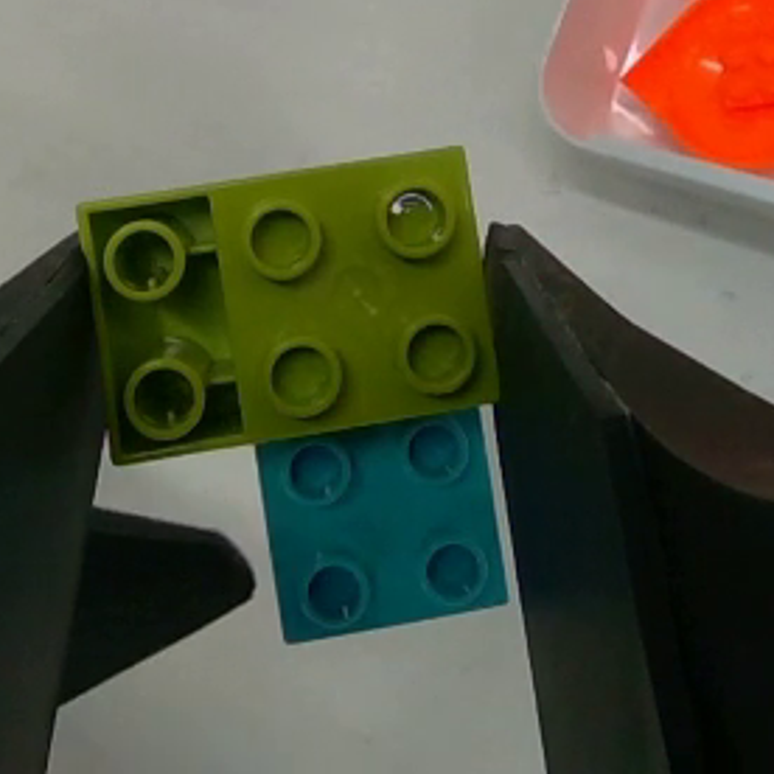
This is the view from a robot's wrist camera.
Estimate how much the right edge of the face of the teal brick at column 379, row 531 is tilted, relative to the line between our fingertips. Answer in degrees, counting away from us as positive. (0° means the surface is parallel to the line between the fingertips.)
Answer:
-2
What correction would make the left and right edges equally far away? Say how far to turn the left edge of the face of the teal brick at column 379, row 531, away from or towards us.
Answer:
Turn it 1 deg towards us
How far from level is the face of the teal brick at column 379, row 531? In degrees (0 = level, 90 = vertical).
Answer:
36 deg
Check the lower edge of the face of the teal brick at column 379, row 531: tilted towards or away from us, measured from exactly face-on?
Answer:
Away
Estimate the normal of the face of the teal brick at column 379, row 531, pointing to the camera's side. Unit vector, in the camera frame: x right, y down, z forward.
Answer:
x=-0.01, y=0.25, z=-0.97
